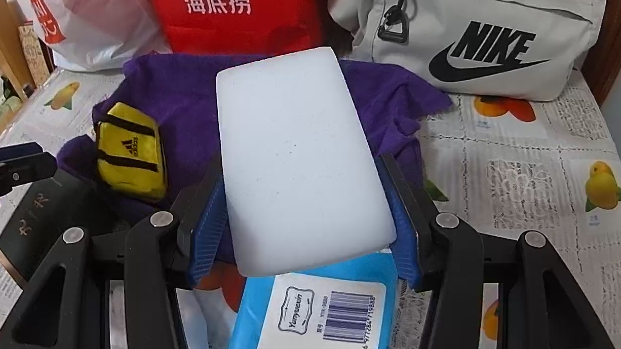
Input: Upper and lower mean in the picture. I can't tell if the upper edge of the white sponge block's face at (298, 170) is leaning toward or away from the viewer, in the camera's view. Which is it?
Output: away
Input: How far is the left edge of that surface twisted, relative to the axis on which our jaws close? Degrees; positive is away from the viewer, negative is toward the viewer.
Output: 4
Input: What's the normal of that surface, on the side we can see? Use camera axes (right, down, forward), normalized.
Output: (-0.05, -0.33, -0.94)
